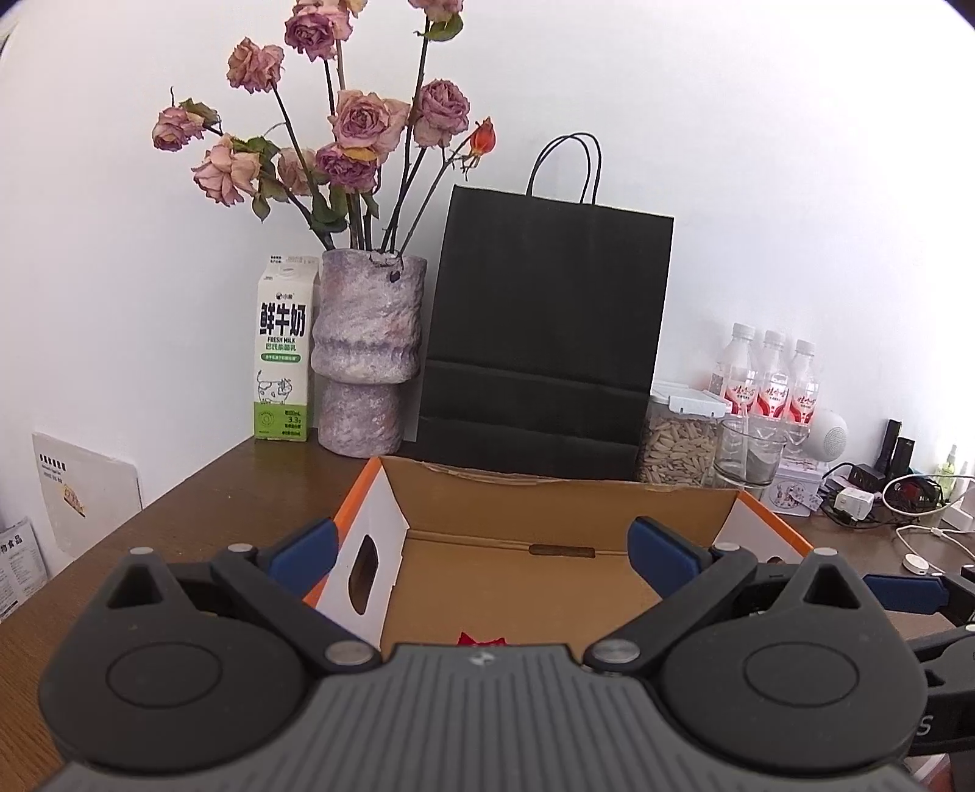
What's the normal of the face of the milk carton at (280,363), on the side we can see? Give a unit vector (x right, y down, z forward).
x=0.22, y=0.22, z=-0.95
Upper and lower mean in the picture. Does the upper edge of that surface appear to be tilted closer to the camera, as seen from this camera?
yes
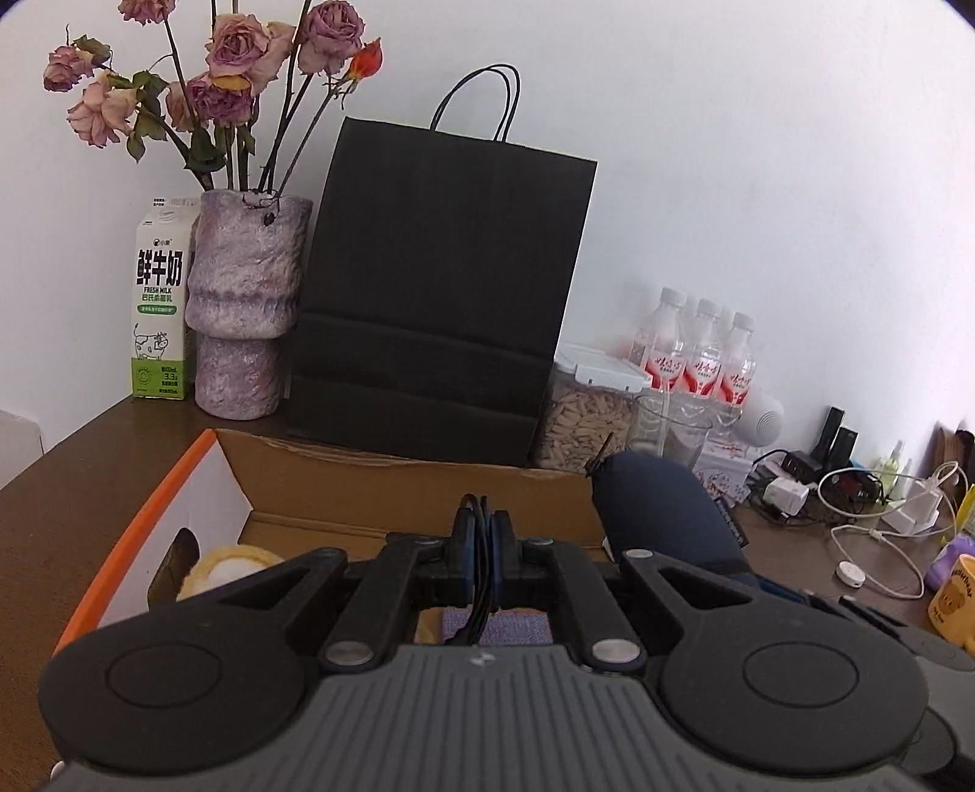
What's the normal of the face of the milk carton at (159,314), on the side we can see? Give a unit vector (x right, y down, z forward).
x=0.35, y=0.34, z=-0.87
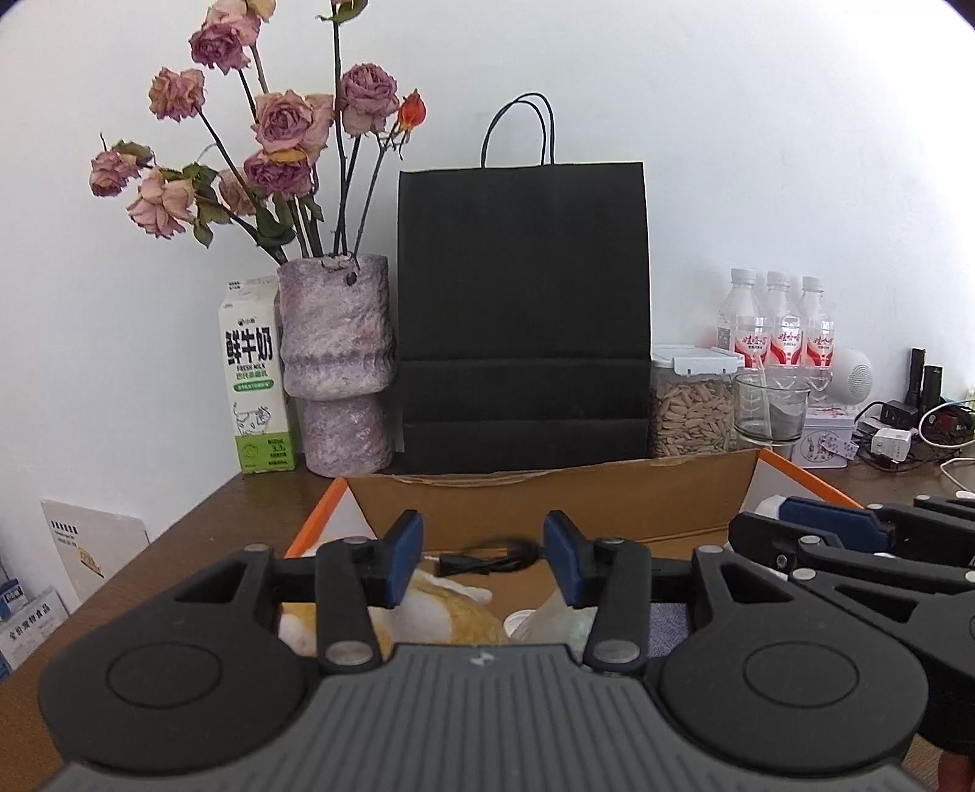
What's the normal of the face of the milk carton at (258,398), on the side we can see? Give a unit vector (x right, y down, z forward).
x=0.21, y=0.19, z=-0.96
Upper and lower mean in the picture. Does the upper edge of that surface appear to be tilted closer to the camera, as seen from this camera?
yes
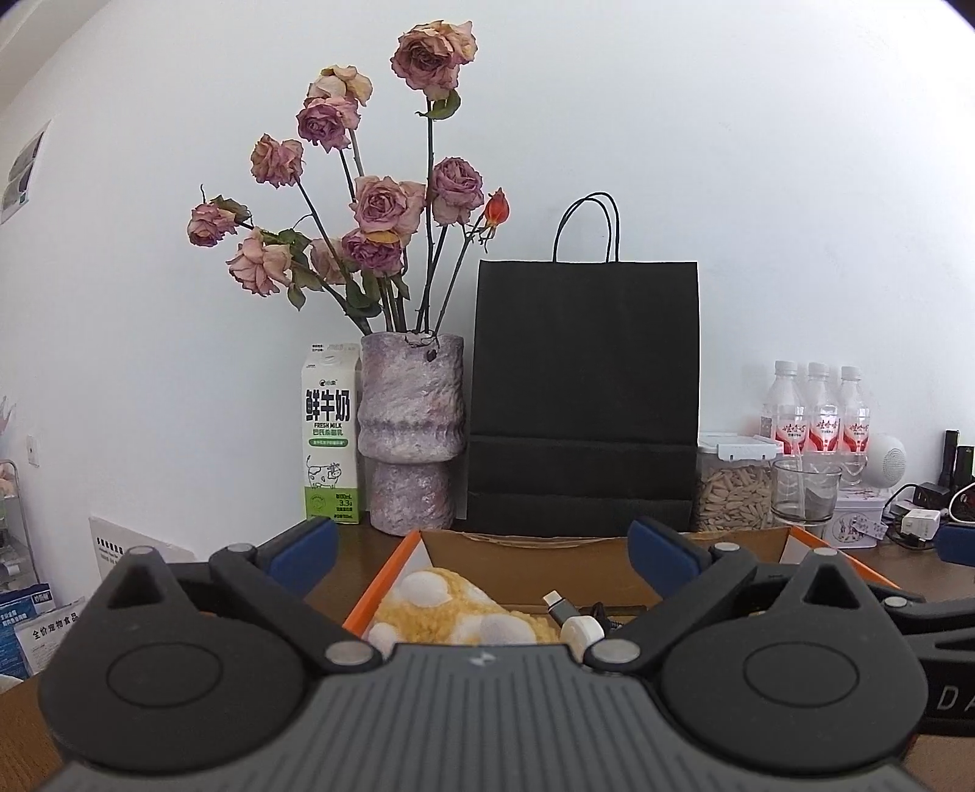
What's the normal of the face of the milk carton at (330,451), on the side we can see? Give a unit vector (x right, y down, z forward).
x=0.08, y=0.02, z=-1.00
